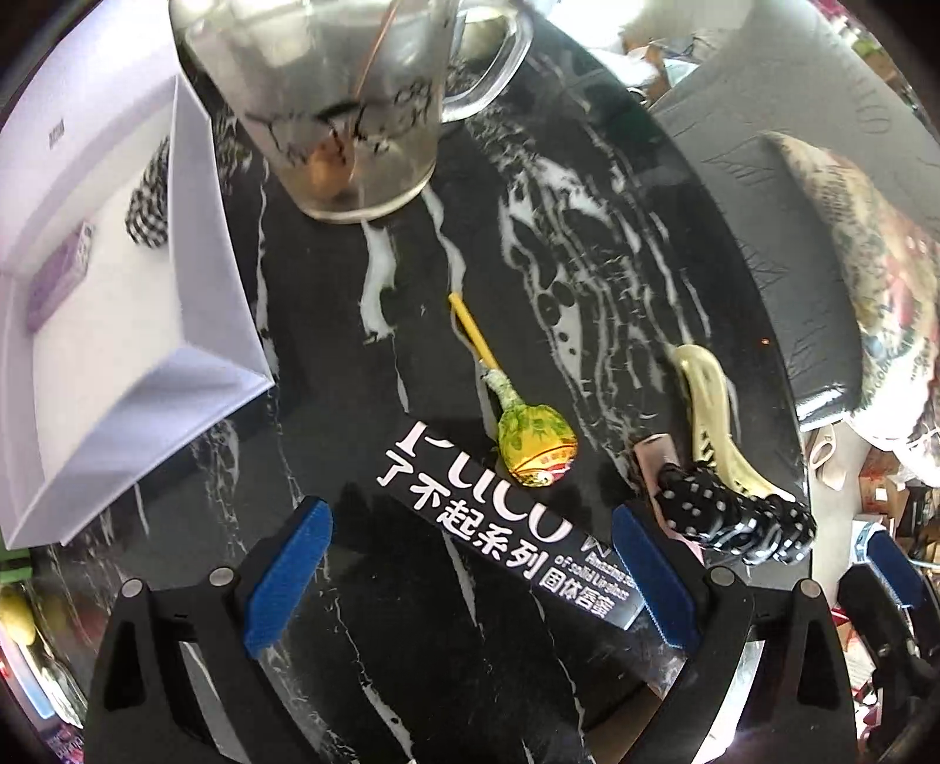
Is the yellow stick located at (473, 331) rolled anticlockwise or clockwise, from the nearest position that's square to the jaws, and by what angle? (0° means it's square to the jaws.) 30 degrees anticlockwise
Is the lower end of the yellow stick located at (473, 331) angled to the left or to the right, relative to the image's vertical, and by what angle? 29 degrees to the right
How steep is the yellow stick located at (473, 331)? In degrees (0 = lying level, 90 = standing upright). 10 degrees
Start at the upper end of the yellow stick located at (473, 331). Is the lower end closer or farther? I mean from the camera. closer
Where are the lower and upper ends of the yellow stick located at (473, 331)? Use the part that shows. (494, 370) and (451, 293)
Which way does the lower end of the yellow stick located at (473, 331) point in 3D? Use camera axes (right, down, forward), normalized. (0.44, 0.85, -0.29)
